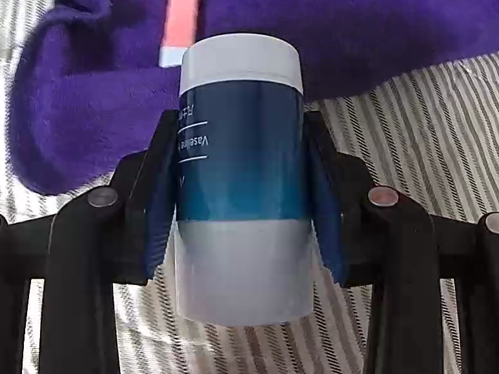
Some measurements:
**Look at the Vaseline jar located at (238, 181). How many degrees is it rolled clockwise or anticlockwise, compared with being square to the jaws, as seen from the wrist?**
2 deg anticlockwise

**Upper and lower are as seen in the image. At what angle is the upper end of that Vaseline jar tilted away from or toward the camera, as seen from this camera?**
3 deg away

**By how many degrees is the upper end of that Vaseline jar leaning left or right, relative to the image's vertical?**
1 deg left

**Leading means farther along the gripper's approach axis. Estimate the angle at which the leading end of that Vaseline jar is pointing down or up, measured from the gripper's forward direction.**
49 deg up

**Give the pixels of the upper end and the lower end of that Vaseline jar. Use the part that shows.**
(235, 33) and (241, 326)

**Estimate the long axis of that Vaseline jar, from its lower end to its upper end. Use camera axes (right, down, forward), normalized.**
(-0.03, -1.00, 0.03)

